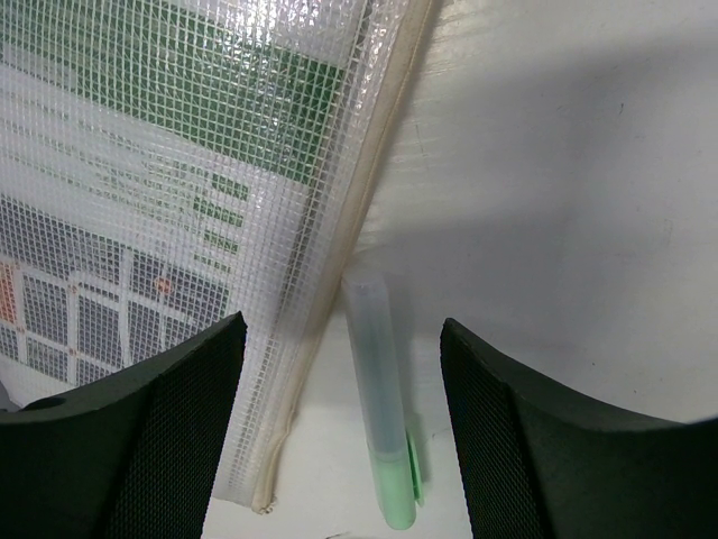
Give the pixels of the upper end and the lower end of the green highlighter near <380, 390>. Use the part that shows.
<361, 268> and <401, 530>

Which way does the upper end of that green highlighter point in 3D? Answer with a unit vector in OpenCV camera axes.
[-0.15, -0.93, -0.33]

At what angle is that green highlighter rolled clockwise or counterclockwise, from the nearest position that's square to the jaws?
10° counterclockwise

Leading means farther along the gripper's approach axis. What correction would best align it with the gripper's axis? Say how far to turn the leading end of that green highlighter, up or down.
turn it 59° down

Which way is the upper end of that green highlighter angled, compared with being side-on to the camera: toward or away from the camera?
toward the camera

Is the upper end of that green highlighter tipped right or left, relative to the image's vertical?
left

